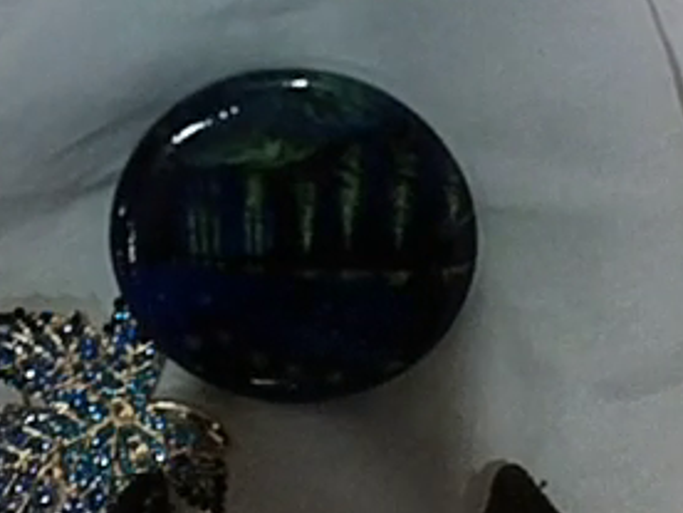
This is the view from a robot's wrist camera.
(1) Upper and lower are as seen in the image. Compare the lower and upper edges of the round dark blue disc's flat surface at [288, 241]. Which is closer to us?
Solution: the upper edge
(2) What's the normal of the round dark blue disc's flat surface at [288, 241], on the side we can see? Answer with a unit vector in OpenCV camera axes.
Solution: x=0.04, y=0.32, z=-0.95
